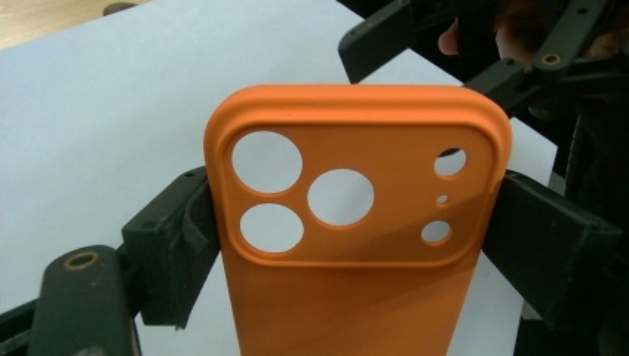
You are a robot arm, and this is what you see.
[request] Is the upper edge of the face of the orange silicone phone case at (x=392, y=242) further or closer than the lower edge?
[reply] closer
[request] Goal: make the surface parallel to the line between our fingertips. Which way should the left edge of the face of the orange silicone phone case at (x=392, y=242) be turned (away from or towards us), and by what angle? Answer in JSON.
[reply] {"turn": "towards", "degrees": 2}
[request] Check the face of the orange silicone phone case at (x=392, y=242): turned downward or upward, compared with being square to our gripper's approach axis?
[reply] down
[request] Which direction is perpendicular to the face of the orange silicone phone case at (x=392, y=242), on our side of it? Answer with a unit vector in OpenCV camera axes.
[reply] [-0.03, 0.43, -0.90]
